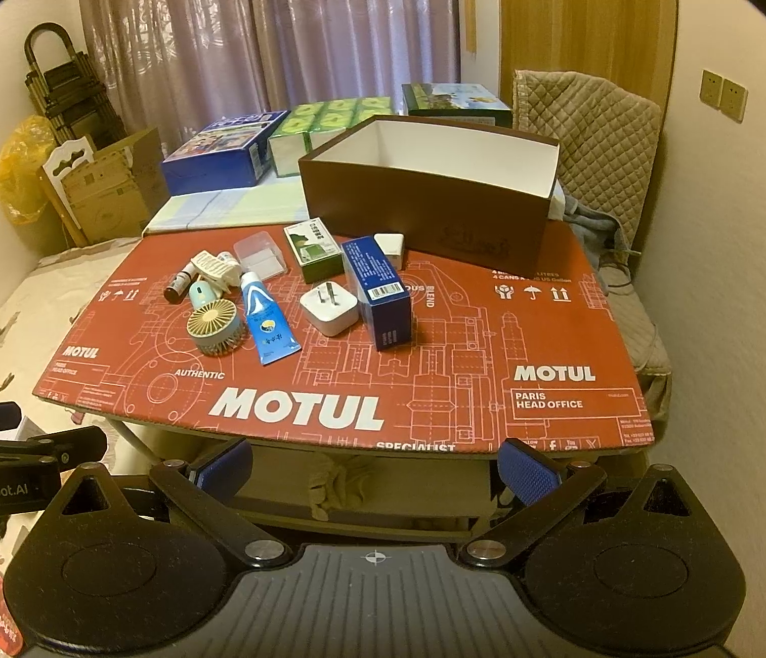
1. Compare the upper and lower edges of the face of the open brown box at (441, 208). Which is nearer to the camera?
The upper edge.
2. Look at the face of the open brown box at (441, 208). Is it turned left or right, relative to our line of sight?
Left.
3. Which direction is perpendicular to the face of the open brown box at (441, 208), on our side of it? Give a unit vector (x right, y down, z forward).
x=-0.44, y=0.69, z=-0.58
